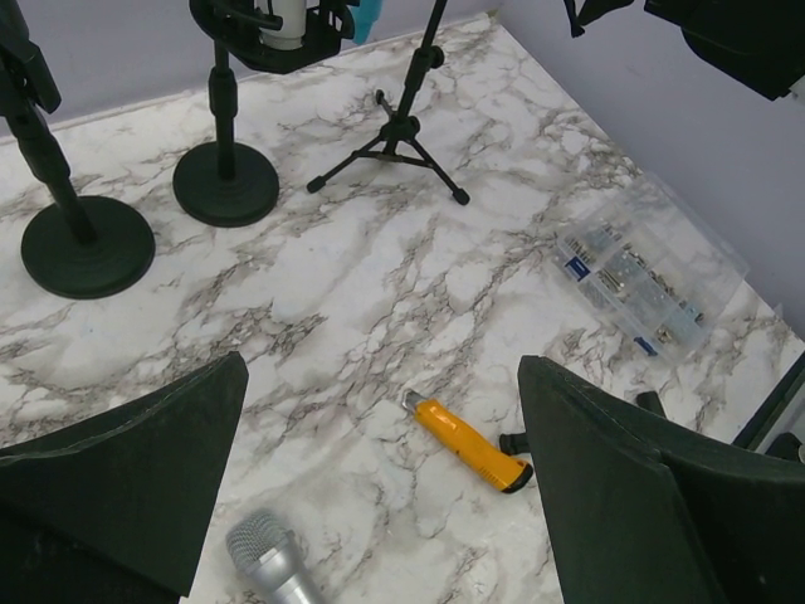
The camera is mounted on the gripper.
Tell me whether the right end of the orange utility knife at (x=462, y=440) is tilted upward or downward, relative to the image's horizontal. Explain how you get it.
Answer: Ends: right (x=522, y=488); left (x=406, y=394)
Result: Down.
